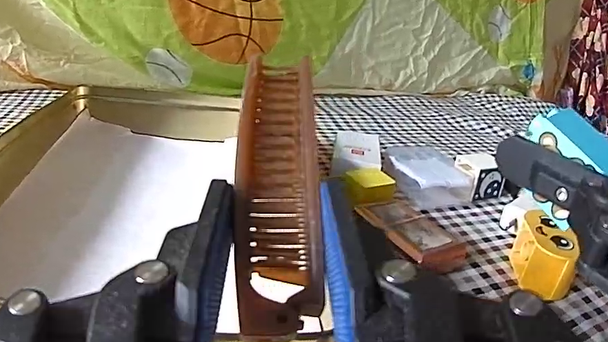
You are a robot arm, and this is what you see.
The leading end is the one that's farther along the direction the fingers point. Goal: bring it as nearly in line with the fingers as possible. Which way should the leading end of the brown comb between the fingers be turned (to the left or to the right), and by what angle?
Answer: Turn it to the left by 1°
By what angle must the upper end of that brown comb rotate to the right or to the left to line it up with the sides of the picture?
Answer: 0°
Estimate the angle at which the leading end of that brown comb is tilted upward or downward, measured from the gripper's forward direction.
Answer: Upward by 35°
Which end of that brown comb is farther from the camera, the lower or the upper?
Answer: The upper end
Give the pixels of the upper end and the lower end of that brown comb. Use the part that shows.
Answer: [279, 57] and [279, 337]
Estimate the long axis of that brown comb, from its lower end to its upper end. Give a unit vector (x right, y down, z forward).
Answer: [-0.03, -0.89, 0.46]
